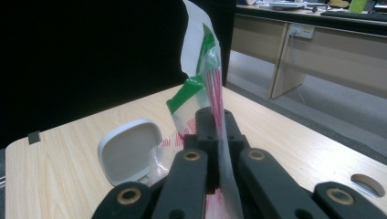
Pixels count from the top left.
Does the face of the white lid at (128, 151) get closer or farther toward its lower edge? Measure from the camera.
farther
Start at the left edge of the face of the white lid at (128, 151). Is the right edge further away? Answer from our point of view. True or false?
true
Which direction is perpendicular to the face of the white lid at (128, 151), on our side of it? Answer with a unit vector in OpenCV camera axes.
(0.70, 0.40, -0.59)
